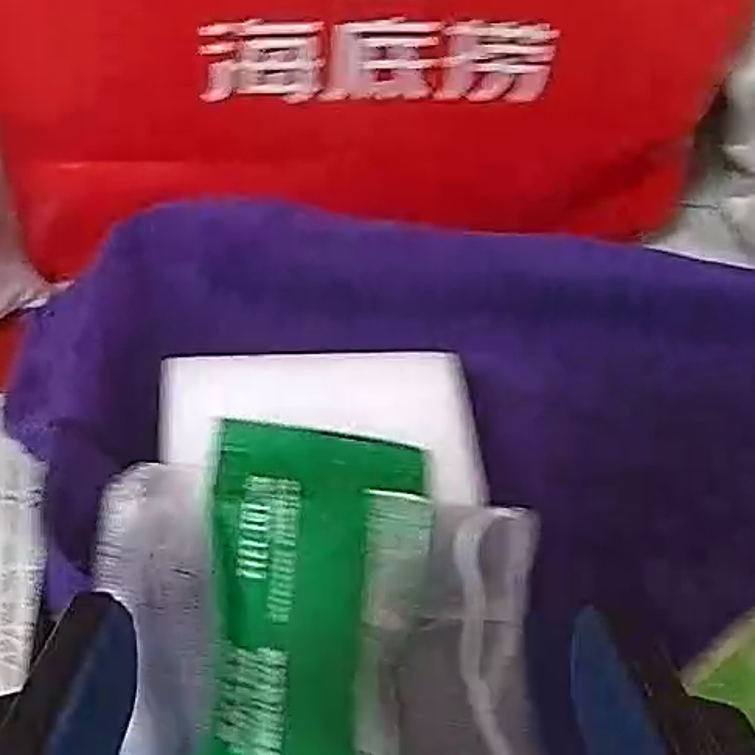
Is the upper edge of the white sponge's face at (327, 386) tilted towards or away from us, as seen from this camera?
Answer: away
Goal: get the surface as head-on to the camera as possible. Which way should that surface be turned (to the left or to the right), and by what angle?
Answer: turn it 5 degrees left
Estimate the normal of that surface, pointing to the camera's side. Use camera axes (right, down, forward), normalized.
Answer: x=0.11, y=-0.61, z=-0.78
